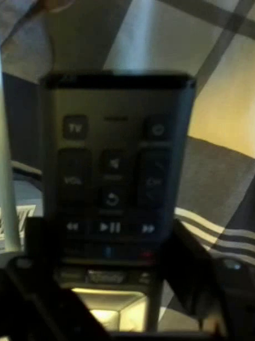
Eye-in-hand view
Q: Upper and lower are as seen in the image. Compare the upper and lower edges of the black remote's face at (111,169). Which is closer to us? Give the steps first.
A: Normal (right, down, forward): (0.11, 0.32, -0.94)
Result: the upper edge
